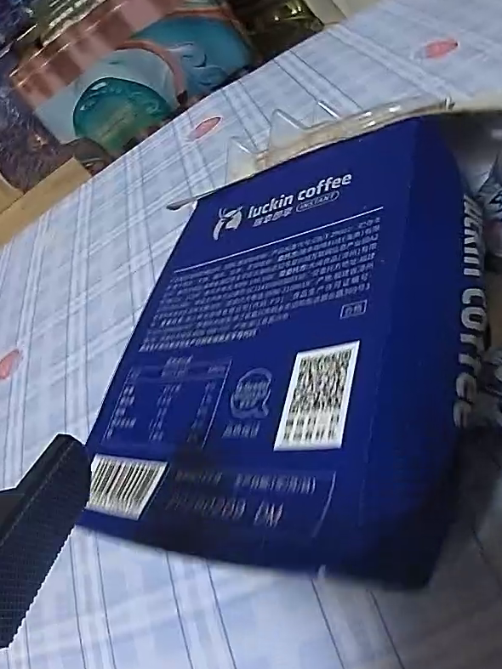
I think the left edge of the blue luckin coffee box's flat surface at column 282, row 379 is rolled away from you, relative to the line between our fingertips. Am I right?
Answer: Yes
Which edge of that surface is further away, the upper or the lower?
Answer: Upper
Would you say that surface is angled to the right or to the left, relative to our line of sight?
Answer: Left
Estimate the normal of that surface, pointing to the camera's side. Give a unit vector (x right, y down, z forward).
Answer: x=-0.60, y=-0.52, z=-0.61
